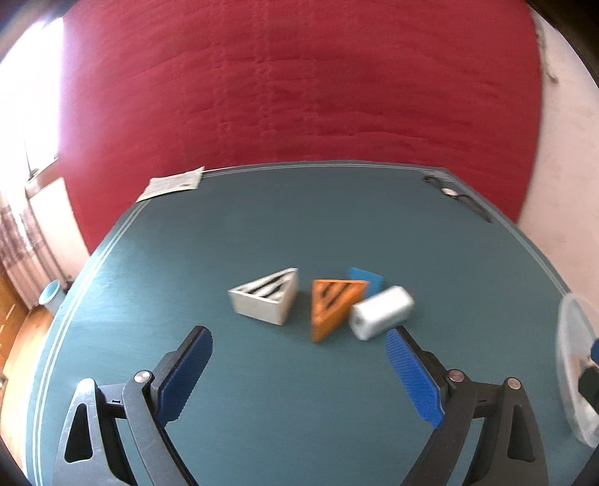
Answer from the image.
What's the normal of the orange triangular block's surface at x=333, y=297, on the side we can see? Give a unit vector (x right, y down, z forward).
x=-0.01, y=-0.78, z=-0.63
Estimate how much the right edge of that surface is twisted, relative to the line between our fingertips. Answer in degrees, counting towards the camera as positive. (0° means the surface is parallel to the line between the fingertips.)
1
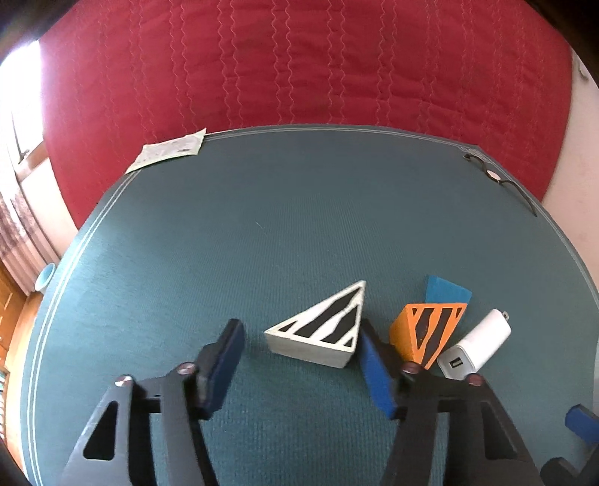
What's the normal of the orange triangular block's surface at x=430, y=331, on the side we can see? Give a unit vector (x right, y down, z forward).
x=-0.01, y=-0.69, z=-0.72
